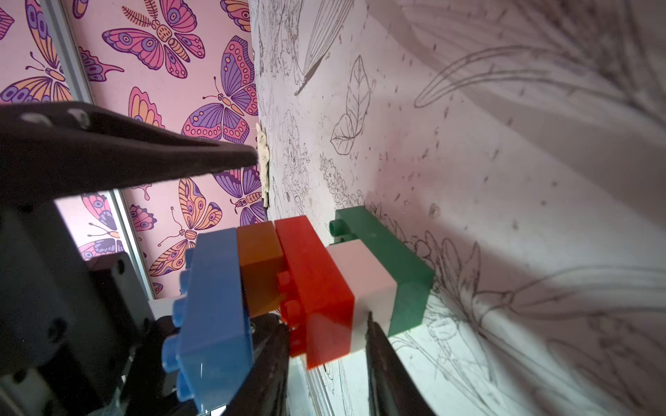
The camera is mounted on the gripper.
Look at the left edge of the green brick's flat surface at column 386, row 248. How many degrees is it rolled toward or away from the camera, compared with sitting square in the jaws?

Away from the camera by 1 degree.

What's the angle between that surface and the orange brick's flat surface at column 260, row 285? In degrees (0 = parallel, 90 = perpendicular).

85 degrees.

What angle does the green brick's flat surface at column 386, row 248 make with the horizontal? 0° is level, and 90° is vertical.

87 degrees.

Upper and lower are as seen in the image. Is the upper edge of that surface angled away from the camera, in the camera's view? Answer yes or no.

Yes.

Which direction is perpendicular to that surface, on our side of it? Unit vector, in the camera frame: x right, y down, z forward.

x=-0.01, y=-0.88, z=-0.47

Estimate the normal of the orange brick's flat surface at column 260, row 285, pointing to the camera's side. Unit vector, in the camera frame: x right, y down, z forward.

x=0.37, y=0.36, z=-0.86

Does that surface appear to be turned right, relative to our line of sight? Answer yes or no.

Yes.

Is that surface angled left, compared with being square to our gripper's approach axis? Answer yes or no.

No.

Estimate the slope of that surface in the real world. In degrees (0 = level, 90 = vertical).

88 degrees.

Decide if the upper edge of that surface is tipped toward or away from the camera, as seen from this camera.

Toward the camera.

